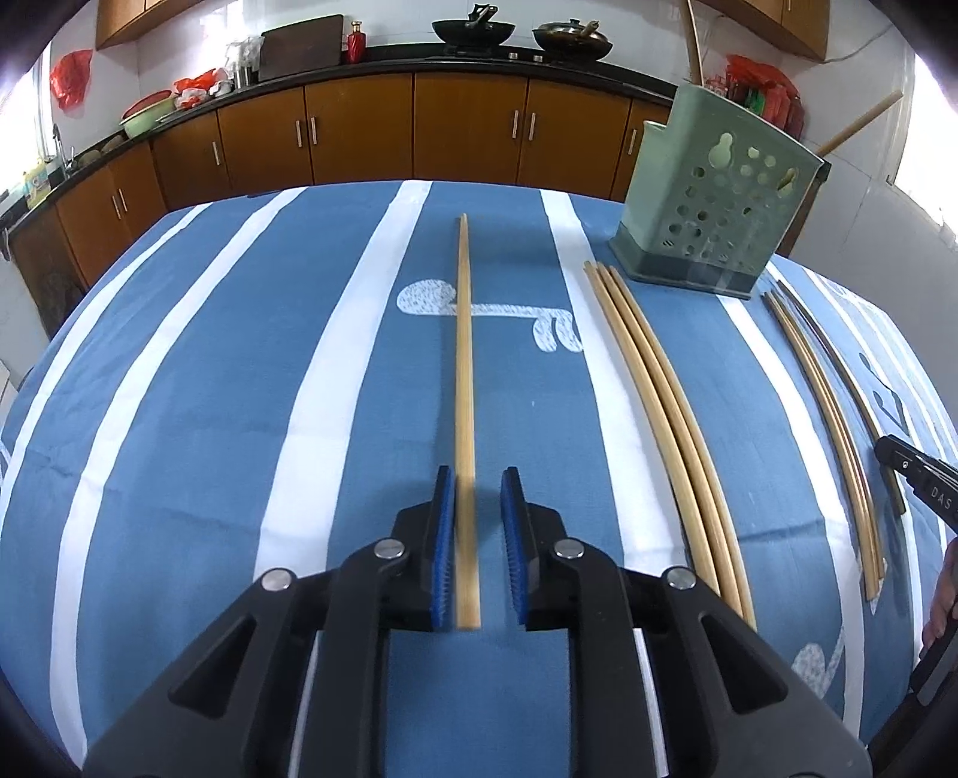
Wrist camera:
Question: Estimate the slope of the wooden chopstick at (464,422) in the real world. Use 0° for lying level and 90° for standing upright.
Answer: 0°

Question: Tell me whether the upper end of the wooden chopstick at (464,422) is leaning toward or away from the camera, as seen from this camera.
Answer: Away from the camera

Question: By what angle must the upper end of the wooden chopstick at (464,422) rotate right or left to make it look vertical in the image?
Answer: Turn it right by 1°

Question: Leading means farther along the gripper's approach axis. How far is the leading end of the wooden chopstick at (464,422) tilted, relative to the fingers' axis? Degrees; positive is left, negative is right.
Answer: 2

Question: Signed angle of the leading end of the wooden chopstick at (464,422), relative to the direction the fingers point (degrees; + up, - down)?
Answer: 36

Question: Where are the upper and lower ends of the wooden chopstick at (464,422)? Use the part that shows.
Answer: (463,213) and (468,629)

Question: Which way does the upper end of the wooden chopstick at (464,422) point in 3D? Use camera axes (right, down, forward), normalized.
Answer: [-0.03, -0.78, 0.63]

